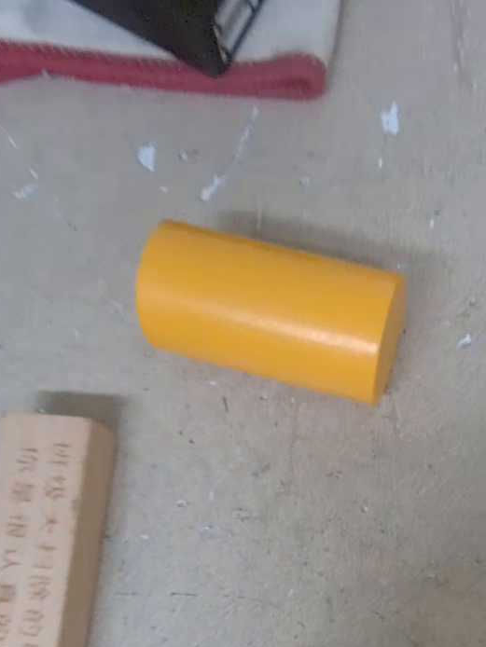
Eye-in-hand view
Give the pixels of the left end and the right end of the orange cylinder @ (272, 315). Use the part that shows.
(136, 277) and (397, 349)
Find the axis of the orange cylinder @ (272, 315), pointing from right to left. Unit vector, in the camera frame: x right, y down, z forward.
[-0.91, -0.20, 0.37]
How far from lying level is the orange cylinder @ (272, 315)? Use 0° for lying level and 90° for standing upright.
1 degree.
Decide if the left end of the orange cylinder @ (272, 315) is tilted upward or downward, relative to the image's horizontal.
Up.
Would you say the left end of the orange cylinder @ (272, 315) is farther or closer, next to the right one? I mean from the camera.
Farther.
